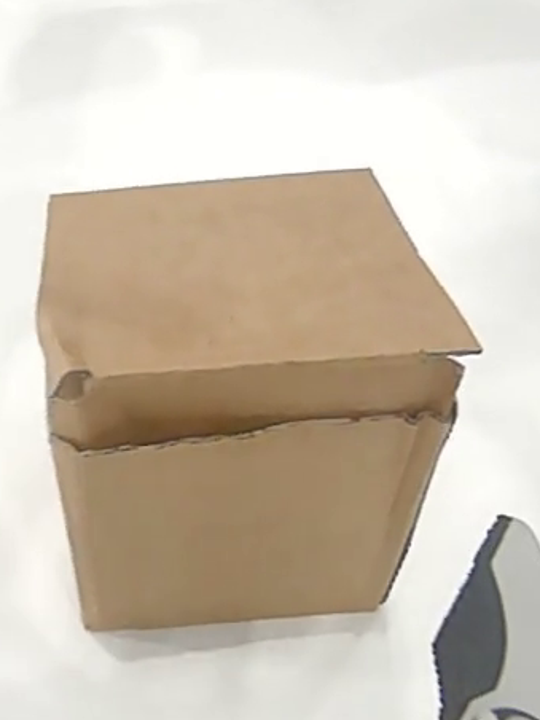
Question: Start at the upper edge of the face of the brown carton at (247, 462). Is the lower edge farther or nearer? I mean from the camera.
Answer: Farther

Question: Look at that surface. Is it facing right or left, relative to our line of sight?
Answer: Right

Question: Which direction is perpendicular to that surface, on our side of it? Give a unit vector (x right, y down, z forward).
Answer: (0.20, 0.65, -0.74)

